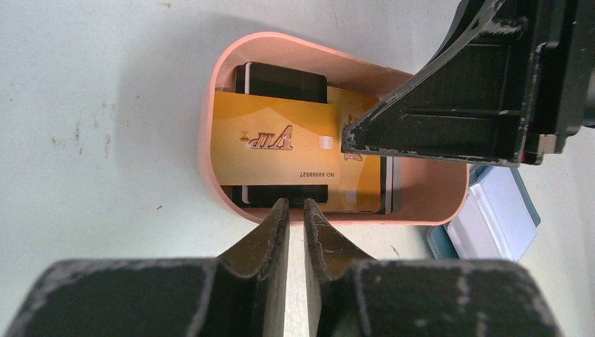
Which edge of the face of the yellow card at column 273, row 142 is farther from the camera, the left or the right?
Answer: The right edge
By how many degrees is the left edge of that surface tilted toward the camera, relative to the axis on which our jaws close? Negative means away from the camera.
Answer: 27
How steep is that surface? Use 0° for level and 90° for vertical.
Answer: 2 deg
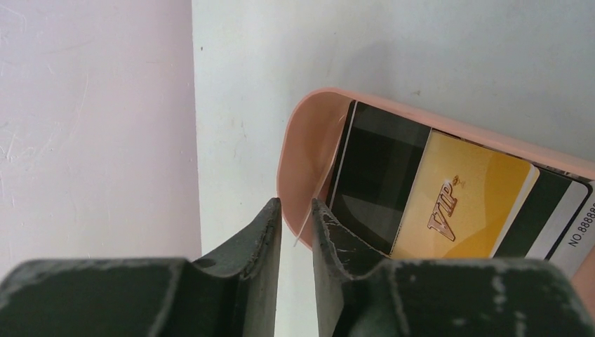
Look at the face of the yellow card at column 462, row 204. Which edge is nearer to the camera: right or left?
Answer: The right edge
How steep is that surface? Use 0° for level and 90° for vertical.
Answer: 7 deg
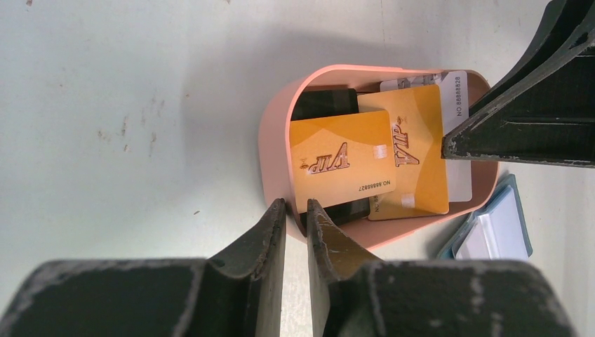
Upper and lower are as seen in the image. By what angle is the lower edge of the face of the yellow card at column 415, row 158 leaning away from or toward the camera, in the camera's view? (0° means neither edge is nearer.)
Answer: 5 deg away from the camera
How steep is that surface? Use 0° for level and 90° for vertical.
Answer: 42 deg
